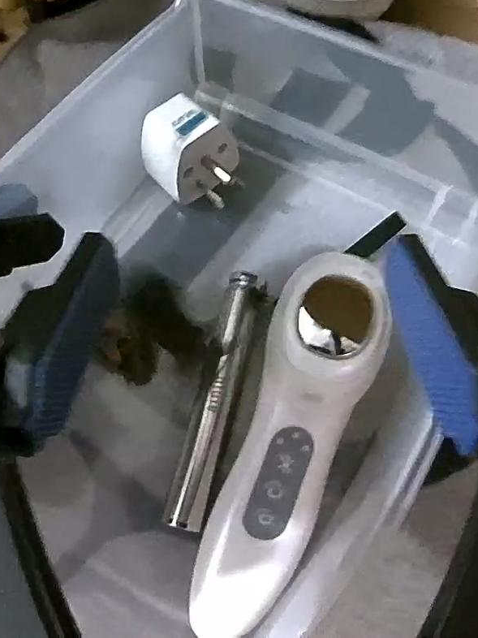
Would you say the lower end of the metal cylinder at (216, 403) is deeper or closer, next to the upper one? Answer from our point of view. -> closer
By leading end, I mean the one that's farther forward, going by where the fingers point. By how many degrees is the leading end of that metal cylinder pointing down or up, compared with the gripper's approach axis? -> 33 degrees up
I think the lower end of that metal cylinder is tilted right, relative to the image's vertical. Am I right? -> no
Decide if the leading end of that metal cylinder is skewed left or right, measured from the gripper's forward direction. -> right
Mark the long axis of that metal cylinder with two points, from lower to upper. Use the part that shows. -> (177, 529) and (252, 273)
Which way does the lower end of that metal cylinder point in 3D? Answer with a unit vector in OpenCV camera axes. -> [-0.25, 0.92, -0.32]
